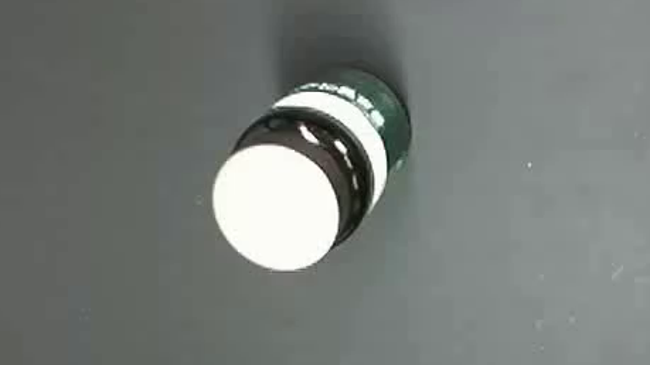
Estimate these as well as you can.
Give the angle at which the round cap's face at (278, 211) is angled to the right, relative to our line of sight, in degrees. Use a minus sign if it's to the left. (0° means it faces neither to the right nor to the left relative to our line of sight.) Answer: -20
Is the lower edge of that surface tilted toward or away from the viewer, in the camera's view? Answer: away
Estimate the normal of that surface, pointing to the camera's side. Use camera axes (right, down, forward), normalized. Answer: x=-0.28, y=0.37, z=-0.89
